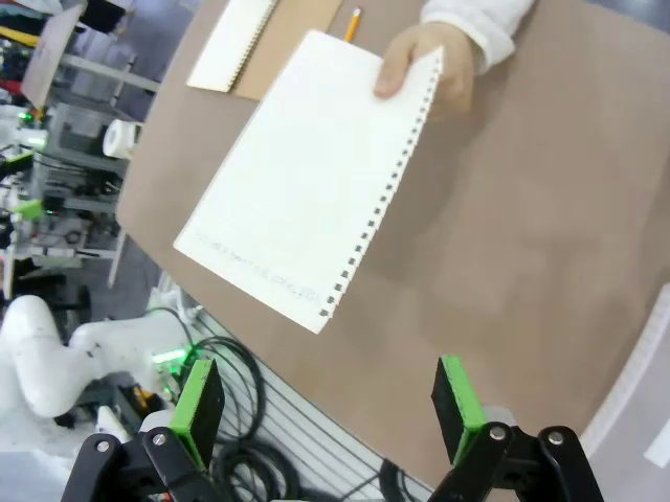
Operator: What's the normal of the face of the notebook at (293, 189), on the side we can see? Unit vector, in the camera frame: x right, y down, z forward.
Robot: (-0.12, -0.24, -0.96)
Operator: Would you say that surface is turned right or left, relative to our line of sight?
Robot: left
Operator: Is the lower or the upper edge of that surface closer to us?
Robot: the lower edge
